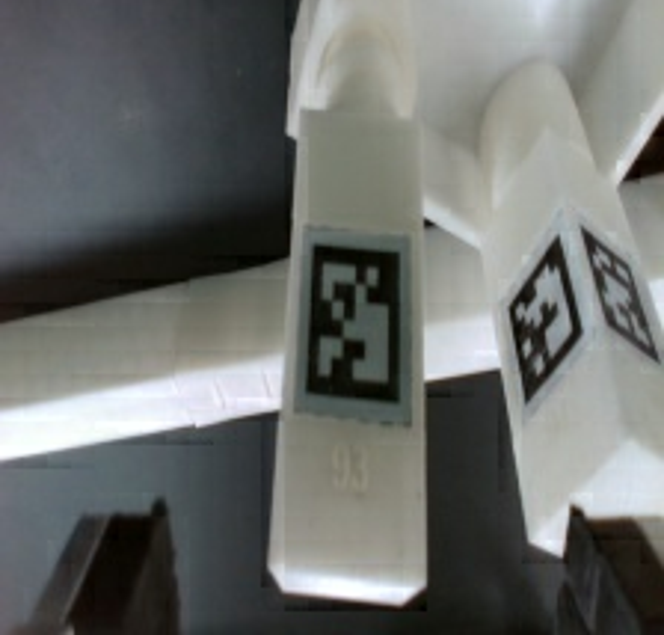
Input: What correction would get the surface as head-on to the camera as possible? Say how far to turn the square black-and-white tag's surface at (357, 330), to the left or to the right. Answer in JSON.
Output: {"turn": "left", "degrees": 3}
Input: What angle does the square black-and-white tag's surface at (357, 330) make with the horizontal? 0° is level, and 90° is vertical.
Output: 69 degrees.
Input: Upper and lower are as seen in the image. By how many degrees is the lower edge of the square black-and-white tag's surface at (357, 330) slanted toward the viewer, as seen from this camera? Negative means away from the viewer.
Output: 20
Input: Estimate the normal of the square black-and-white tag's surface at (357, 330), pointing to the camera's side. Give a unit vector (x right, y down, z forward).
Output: [0.00, -0.36, -0.93]
